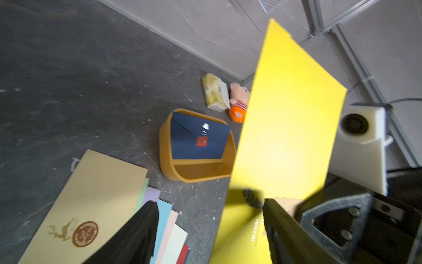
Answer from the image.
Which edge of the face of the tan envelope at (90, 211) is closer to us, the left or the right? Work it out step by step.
Normal (right, down, forward): x=0.70, y=-0.33, z=-0.63
Result: The left edge
